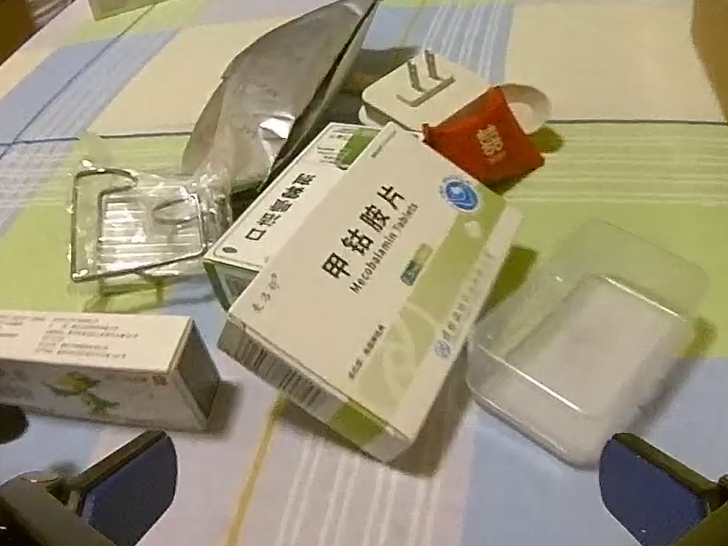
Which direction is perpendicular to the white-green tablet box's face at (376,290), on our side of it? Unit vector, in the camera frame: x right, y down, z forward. (0.34, -0.50, -0.79)
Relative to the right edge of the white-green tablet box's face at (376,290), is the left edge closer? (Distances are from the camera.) Yes.
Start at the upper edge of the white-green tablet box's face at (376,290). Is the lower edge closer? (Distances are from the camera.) Yes.
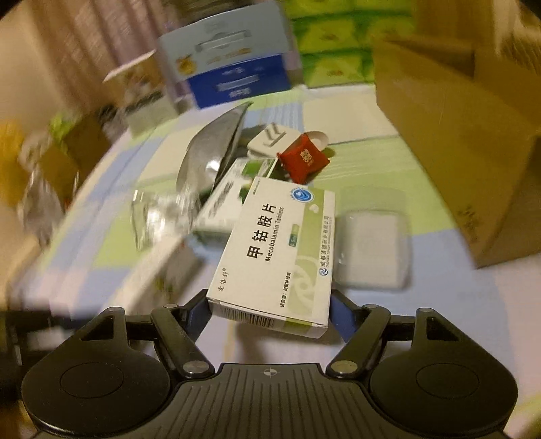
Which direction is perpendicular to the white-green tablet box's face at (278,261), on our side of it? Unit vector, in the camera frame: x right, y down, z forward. (0.03, -0.66, -0.75)
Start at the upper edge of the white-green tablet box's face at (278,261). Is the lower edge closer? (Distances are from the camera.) Yes.
